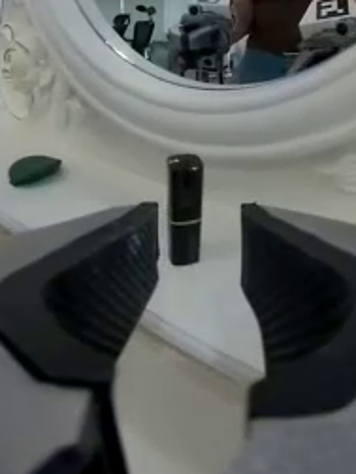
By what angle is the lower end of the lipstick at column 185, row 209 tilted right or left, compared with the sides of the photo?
0°

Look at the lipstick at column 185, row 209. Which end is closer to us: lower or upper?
upper

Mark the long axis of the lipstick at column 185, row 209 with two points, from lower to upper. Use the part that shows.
column 185, row 266 and column 185, row 155

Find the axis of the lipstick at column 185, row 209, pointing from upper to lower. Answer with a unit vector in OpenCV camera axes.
x=0.01, y=0.77, z=0.63

